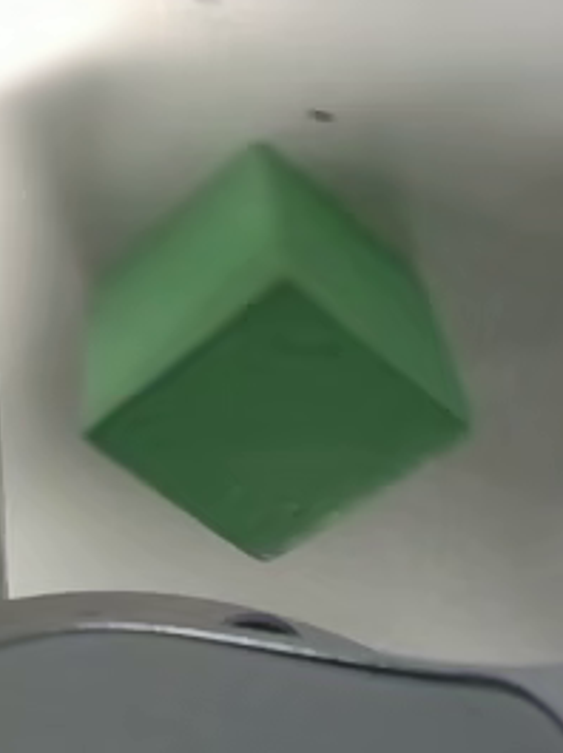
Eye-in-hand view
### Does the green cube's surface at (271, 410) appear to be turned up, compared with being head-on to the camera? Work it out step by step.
Normal (right, down, forward): x=0.10, y=0.62, z=-0.78
Result: no

